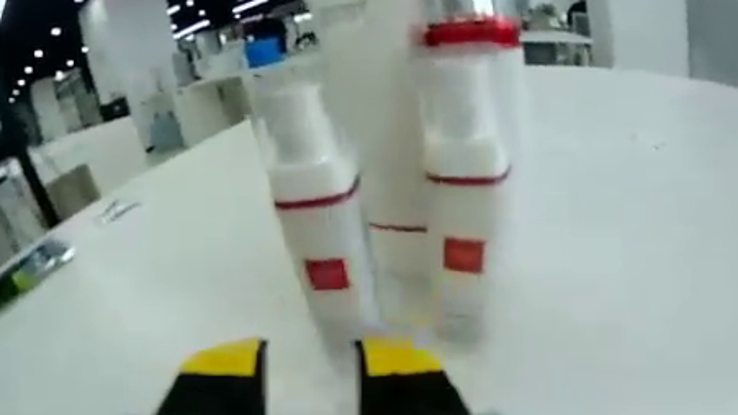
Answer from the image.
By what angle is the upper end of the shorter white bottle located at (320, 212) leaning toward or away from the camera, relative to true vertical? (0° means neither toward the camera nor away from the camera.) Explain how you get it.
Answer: Ends: upper (289, 84); lower (351, 340)
Axis, lower to upper (right, down, forward): [-0.16, -0.88, -0.44]
Up: [-0.15, -0.86, -0.48]
Result: 2° away
